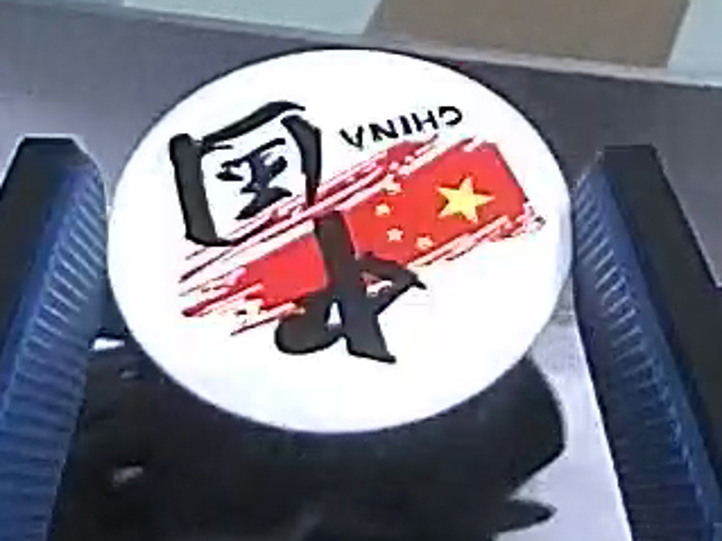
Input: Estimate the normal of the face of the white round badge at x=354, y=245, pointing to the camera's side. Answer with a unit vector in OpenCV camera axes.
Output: [-0.06, -0.42, -0.91]
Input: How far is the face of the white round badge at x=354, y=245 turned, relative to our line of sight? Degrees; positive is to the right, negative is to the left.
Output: -4
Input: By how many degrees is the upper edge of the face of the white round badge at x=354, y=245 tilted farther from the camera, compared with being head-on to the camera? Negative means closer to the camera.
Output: 26
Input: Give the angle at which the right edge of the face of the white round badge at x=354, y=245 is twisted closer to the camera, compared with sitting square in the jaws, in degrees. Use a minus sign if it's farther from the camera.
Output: 4
